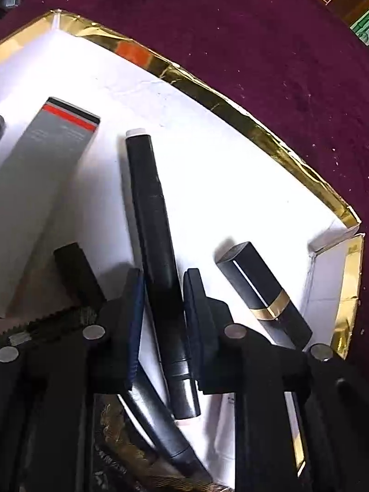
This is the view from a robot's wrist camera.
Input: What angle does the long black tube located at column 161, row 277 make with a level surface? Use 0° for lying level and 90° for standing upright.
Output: 0 degrees
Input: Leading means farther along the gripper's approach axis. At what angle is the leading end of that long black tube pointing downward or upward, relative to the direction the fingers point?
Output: 59 degrees up
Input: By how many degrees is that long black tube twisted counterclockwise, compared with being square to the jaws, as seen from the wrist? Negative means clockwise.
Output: 11
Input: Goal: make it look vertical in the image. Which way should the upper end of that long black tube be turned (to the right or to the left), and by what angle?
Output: turn it 9 degrees right
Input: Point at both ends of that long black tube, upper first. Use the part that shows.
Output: column 138, row 134 and column 185, row 418
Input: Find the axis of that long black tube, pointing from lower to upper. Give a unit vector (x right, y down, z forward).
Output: (-0.17, -0.98, 0.10)
